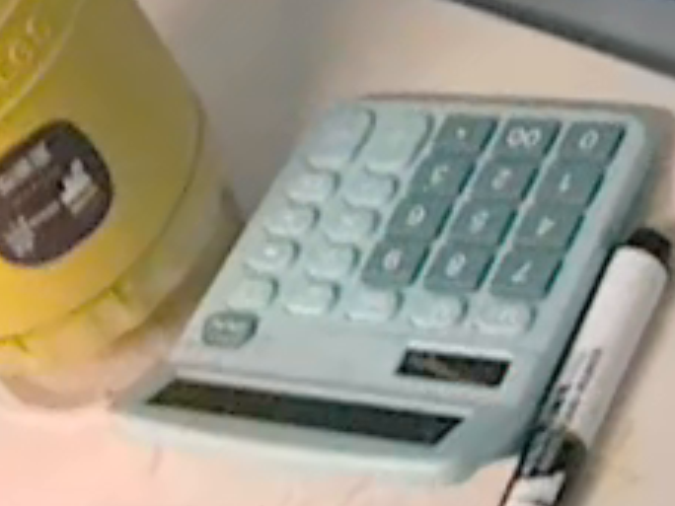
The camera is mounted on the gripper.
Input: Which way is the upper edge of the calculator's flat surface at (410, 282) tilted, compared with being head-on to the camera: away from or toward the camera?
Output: Away from the camera.
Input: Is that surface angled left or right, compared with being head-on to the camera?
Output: Left.
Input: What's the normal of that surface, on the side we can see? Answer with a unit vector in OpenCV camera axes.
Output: (-0.39, -0.64, -0.66)
